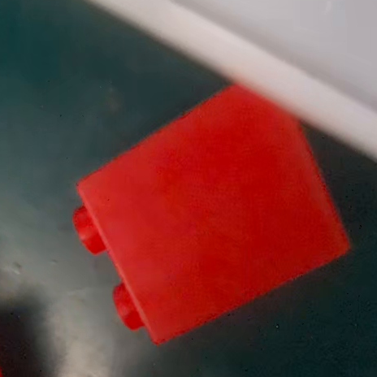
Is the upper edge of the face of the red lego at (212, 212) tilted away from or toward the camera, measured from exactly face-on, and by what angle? toward by 3 deg
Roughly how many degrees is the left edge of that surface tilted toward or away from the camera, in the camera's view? away by 3 deg
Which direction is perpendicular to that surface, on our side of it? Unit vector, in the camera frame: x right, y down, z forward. [-0.10, 0.02, -0.99]
